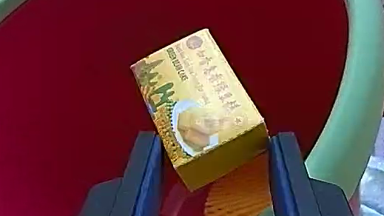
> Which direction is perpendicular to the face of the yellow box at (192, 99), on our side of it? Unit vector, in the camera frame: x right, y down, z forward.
(-0.22, -0.54, -0.81)
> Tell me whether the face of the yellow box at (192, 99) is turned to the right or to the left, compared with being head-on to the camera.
Left
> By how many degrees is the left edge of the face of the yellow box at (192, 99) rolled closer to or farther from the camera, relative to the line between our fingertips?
10° farther
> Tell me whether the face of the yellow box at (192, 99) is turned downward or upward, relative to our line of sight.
Up
